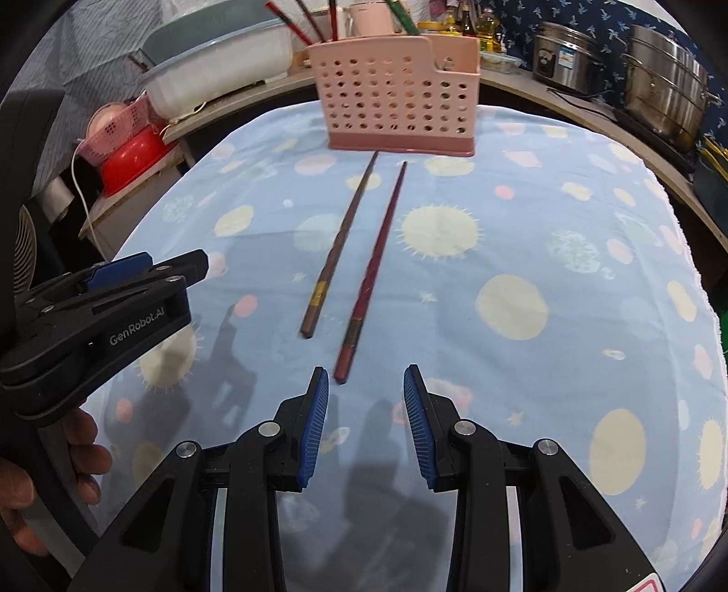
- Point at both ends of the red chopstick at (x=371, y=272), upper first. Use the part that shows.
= (x=405, y=161) and (x=338, y=383)
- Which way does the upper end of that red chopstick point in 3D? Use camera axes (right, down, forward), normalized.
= [0.24, -0.79, 0.56]
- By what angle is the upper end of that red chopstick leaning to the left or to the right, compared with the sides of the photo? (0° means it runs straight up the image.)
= To the right by 17°.
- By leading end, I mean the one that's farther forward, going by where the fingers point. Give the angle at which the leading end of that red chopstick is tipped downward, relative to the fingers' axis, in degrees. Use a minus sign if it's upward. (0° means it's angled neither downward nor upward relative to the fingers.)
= -42
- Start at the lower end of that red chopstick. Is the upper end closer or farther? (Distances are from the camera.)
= Farther.
